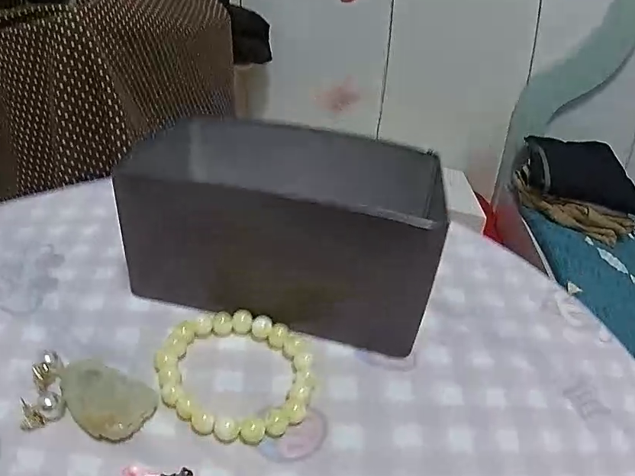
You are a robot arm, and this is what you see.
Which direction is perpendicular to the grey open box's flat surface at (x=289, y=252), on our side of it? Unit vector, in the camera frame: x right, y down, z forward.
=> x=-0.19, y=0.48, z=-0.86
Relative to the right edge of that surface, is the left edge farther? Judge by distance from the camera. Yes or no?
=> yes
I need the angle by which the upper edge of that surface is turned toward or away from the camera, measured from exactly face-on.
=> toward the camera by 32°
